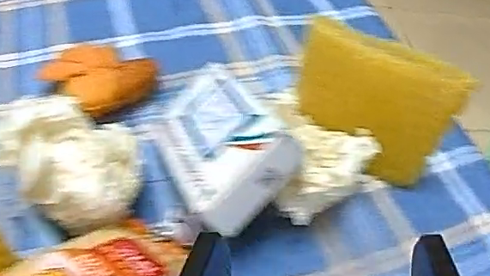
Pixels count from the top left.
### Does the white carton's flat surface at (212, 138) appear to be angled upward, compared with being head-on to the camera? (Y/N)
Y

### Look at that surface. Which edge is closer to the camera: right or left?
Right.

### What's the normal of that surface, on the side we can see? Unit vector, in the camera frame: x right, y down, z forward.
[-0.60, -0.57, -0.56]

